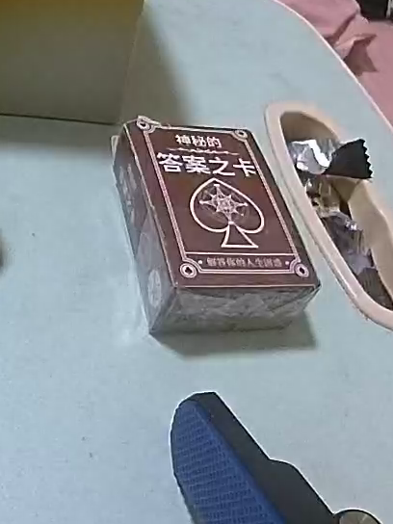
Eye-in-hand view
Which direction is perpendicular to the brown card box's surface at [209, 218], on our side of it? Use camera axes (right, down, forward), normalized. [0.30, -0.60, -0.74]
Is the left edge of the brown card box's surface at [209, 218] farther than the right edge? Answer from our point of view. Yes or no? No
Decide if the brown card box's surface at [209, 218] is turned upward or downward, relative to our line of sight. Up
